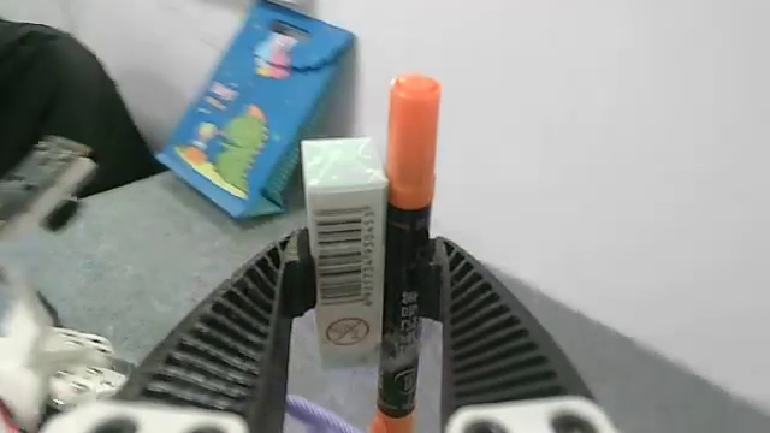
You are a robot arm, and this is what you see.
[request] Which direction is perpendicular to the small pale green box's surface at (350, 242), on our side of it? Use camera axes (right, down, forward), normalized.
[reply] [0.14, 0.58, -0.80]
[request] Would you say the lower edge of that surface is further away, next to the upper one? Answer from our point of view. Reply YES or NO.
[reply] YES
